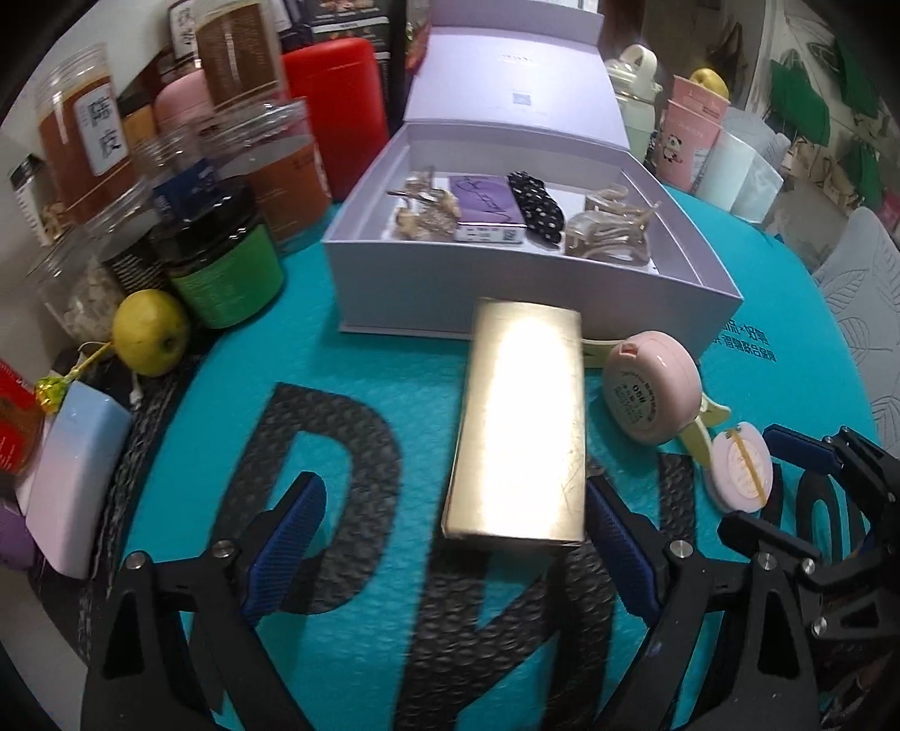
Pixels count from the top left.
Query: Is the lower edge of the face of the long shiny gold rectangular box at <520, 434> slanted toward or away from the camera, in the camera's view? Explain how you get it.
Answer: Normal (right, down, forward): (-0.02, -0.55, -0.84)
Result: toward
